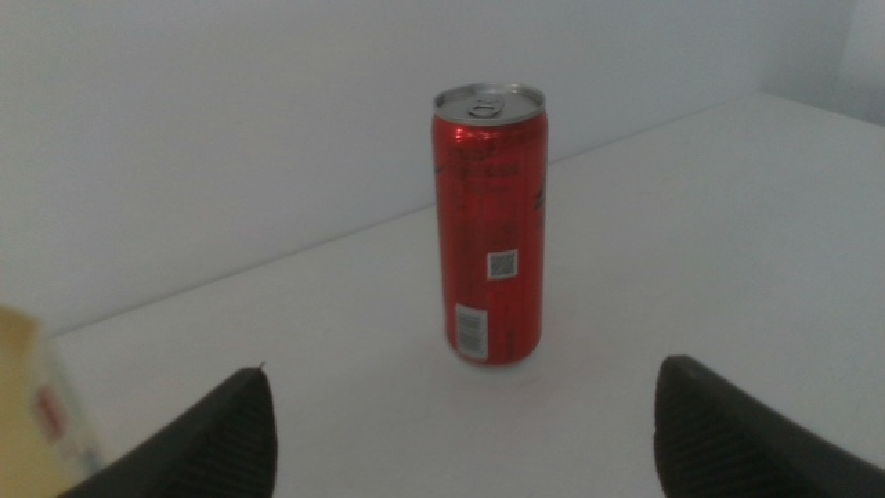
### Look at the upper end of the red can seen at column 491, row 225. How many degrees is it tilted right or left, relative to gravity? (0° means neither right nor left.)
Right by 2 deg.

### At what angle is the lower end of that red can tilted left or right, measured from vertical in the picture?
Right by 1 deg.

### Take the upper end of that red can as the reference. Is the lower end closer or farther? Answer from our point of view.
Farther.

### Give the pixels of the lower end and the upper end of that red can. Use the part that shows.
column 494, row 364 and column 488, row 83

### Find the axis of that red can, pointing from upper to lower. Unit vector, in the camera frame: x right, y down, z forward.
[0.06, 0.83, 0.56]

